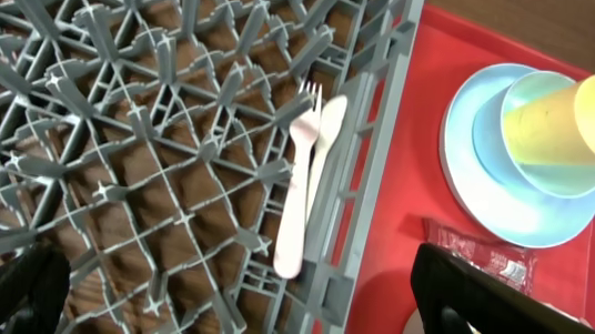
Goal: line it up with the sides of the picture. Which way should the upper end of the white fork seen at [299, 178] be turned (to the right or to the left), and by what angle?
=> turn it 9° left
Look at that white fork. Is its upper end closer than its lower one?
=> no
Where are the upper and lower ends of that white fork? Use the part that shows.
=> [314, 83] and [284, 278]
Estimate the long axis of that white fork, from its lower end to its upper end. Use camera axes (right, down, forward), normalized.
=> [0.15, -0.96, 0.22]
